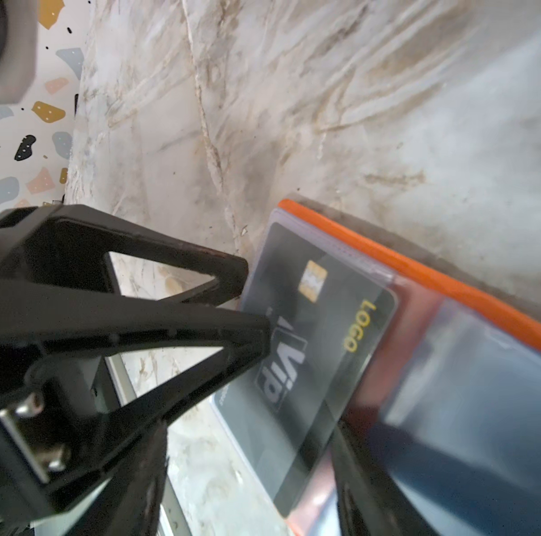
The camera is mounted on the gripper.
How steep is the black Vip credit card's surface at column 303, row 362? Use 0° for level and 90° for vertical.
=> 1 deg
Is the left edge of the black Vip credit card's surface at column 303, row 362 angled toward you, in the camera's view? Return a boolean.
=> false
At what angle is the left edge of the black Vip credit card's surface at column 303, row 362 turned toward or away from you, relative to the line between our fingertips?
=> away by 49 deg
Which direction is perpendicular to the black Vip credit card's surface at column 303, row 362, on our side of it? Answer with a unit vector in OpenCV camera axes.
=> x=-0.70, y=-0.03, z=-0.72
